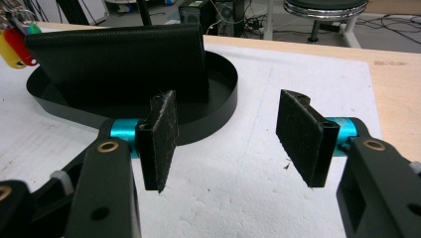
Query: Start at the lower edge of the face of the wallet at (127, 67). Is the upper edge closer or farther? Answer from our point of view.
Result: closer
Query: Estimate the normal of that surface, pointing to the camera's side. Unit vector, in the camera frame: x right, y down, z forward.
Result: (-0.05, 0.71, -0.71)
